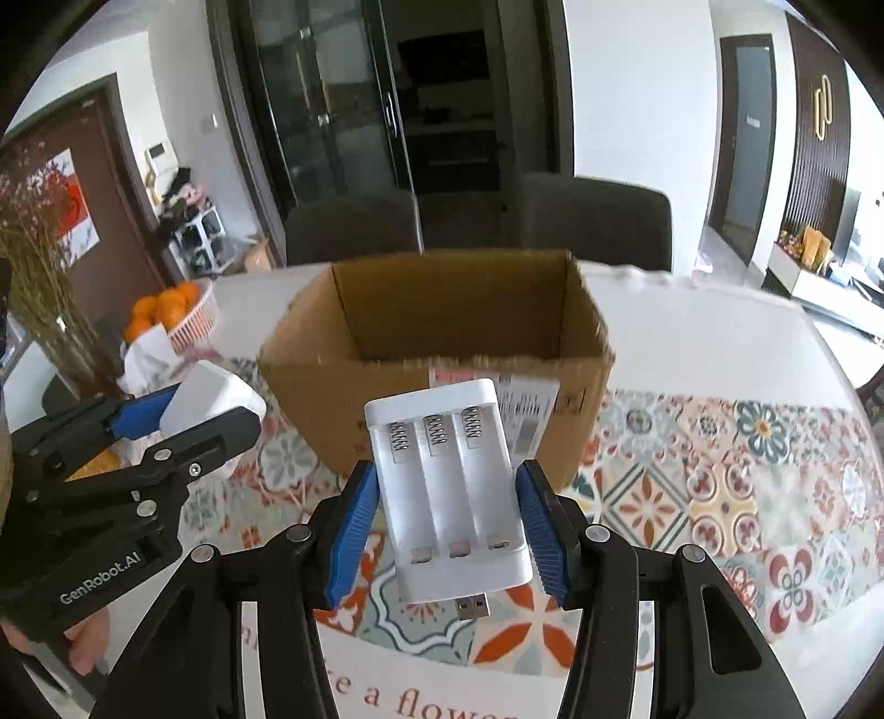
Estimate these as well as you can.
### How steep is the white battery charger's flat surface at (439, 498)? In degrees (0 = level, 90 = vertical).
24°

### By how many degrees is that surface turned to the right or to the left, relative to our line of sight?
left by 2°

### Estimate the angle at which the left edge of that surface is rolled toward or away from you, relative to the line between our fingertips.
away by 1°

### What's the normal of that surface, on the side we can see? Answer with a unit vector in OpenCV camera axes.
[-0.02, -0.41, -0.91]

